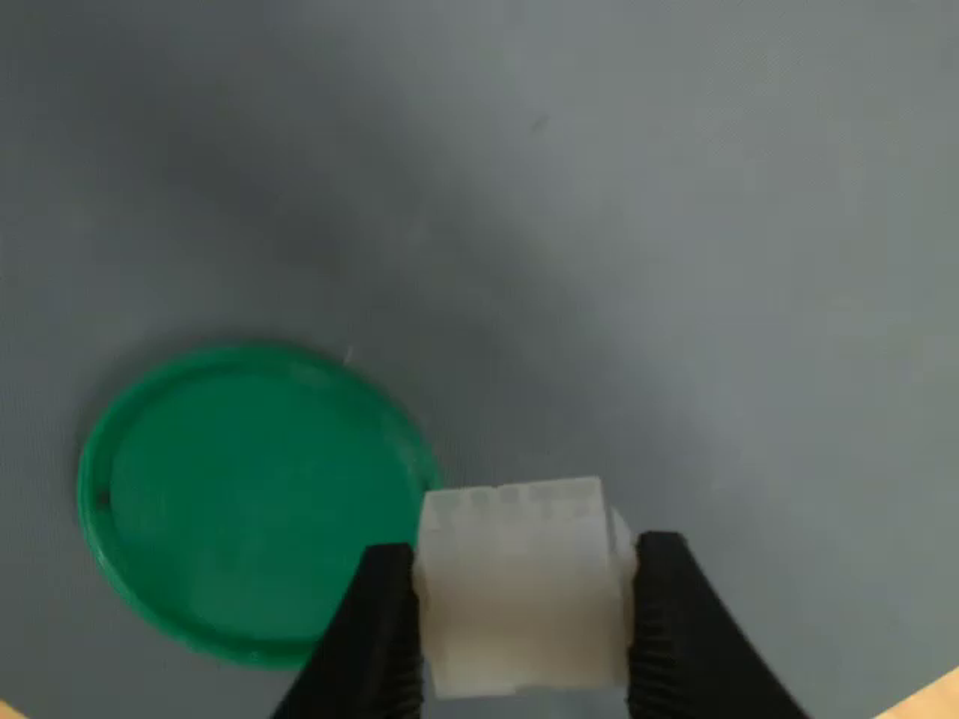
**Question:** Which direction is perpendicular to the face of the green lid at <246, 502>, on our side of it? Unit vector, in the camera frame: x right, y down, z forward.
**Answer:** (-0.05, 0.38, -0.93)

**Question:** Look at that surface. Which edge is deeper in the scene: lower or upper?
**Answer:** Lower

